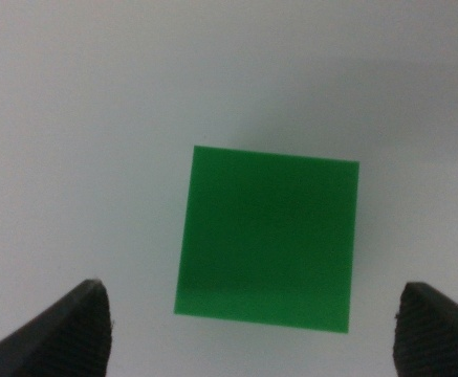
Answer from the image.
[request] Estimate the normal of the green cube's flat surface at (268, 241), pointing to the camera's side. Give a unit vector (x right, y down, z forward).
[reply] [-0.04, -0.13, -0.99]
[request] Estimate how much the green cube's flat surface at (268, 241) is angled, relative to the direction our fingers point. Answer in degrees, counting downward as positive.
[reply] -28
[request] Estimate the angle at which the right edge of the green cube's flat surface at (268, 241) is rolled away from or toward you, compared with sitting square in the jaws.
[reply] 3 degrees toward
